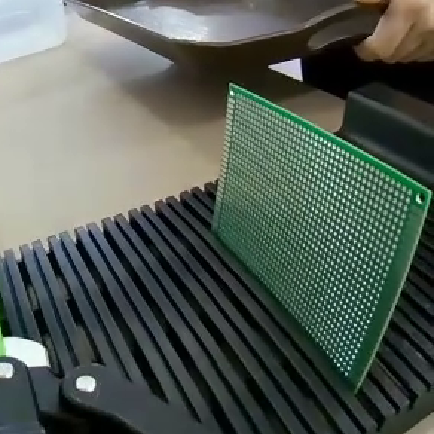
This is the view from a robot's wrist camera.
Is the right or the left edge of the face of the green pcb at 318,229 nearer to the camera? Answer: right
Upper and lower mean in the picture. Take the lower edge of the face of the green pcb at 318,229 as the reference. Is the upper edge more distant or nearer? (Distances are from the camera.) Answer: nearer
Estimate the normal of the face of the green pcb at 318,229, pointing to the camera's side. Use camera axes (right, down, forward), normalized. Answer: (-0.86, 0.12, -0.50)
